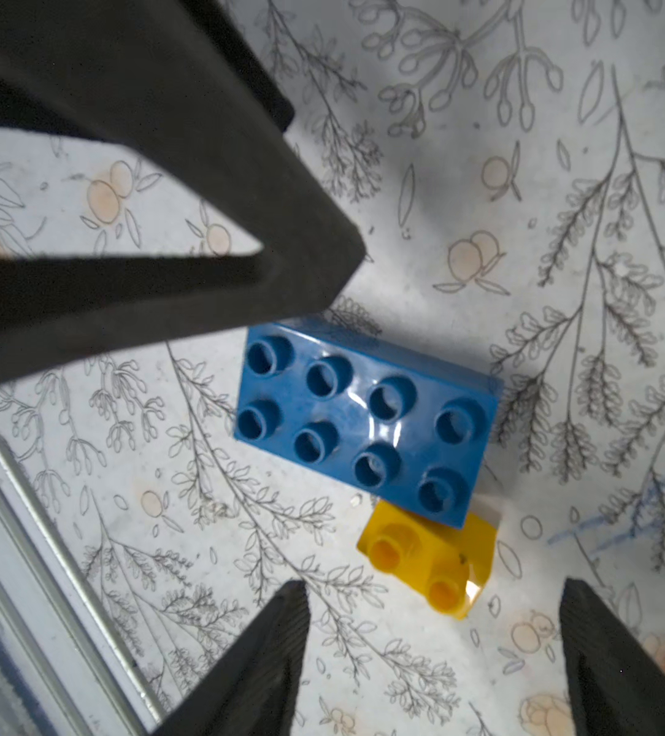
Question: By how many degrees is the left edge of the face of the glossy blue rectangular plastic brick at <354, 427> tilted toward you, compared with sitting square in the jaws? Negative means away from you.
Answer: -13

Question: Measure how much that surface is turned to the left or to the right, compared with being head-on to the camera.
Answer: left by 25 degrees

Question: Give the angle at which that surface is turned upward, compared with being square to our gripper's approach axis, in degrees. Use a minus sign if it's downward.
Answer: 17

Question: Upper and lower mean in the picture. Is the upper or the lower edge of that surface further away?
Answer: lower

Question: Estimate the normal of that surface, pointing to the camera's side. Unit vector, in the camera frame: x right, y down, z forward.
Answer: [-0.46, 0.16, -0.88]

